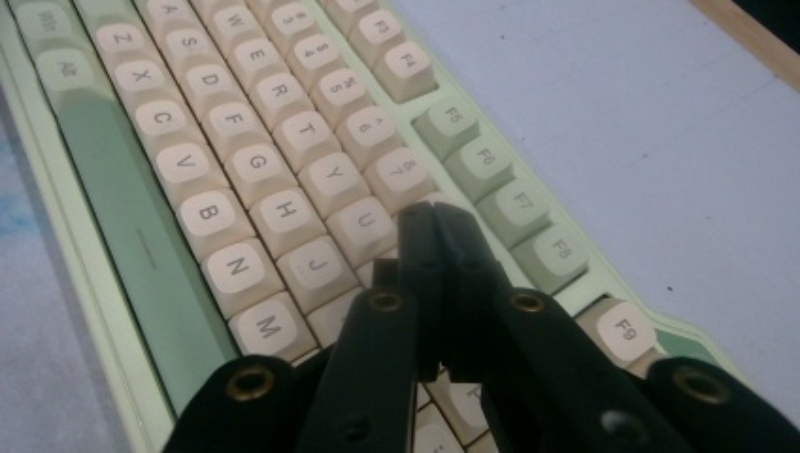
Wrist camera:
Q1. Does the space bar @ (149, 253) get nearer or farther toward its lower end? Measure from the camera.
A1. nearer

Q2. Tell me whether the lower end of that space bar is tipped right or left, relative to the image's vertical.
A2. right

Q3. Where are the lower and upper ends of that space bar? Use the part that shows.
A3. (215, 393) and (75, 97)

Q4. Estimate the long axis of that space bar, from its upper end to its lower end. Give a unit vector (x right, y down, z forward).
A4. (0.56, 0.78, -0.29)

